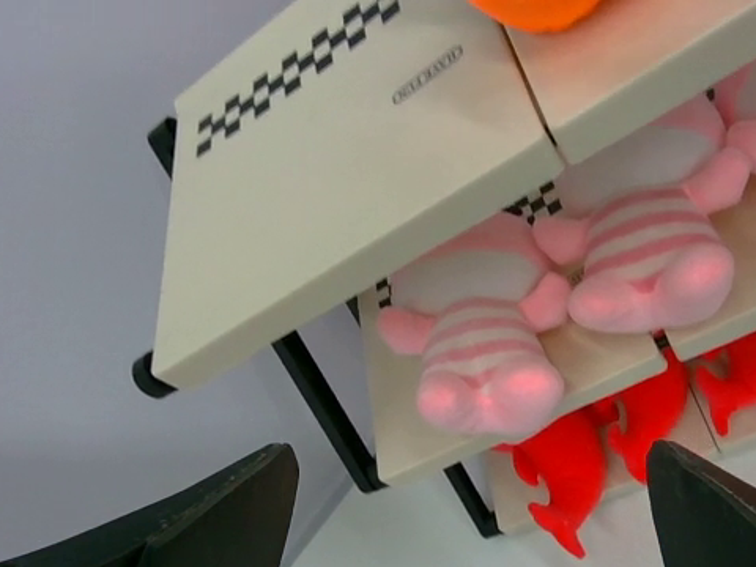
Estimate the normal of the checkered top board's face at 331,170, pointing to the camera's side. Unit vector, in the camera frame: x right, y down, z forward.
x=-0.60, y=-0.50, z=-0.63
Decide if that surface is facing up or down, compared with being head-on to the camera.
up
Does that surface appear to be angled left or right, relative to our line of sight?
left
